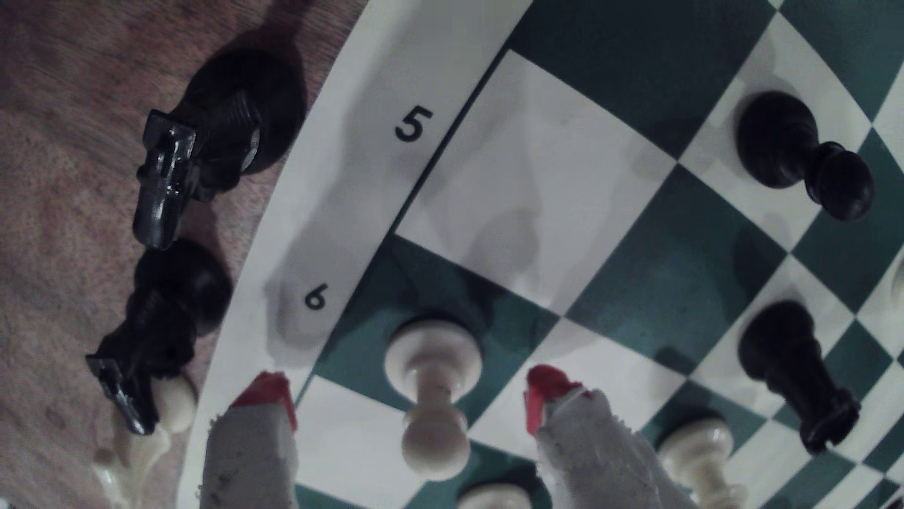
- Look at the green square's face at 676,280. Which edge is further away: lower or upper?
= The lower edge
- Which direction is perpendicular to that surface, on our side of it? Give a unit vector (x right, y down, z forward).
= [0.03, 0.48, -0.87]
